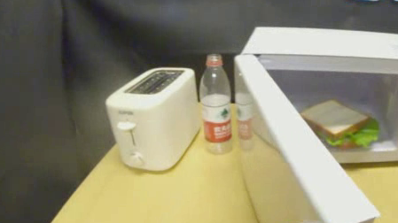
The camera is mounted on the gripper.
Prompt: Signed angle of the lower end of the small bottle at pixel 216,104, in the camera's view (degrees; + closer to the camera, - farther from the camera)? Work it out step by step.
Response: Ends: lower 220,153; upper 213,54
Axis, upper to lower (right, down, forward): (0.07, 0.96, 0.26)
Result: -14

